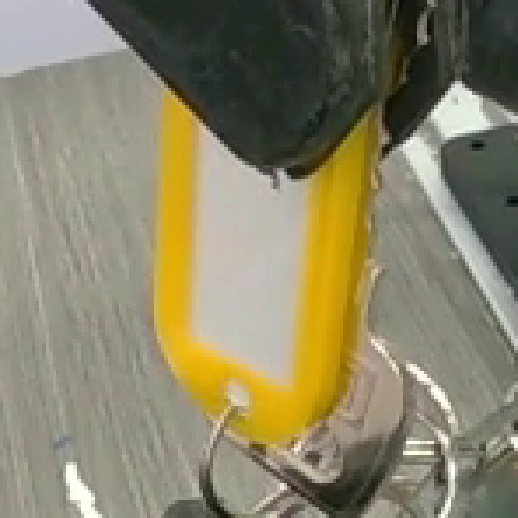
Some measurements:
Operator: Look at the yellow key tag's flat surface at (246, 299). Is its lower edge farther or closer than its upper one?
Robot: Farther
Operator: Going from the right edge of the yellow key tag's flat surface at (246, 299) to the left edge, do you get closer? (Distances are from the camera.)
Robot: No
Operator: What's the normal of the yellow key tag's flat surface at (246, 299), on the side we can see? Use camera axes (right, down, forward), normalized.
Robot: x=-0.63, y=0.30, z=-0.71
